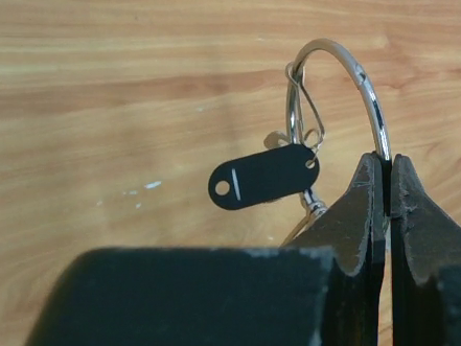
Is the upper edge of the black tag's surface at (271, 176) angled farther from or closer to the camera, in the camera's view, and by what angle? closer by 3 degrees
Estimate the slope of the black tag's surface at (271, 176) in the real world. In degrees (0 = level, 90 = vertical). 27 degrees
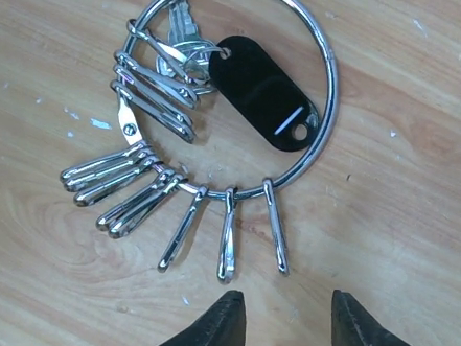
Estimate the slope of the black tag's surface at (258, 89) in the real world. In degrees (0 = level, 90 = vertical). 7 degrees
